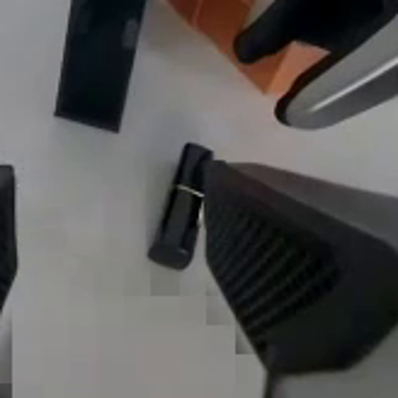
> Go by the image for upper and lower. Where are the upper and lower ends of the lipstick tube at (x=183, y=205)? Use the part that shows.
(x=197, y=144) and (x=167, y=267)
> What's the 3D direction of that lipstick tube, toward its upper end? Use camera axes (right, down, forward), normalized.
[0.16, -0.79, 0.60]
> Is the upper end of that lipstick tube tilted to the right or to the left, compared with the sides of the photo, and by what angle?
Right by 13 degrees
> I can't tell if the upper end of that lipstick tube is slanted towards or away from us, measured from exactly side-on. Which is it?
Away
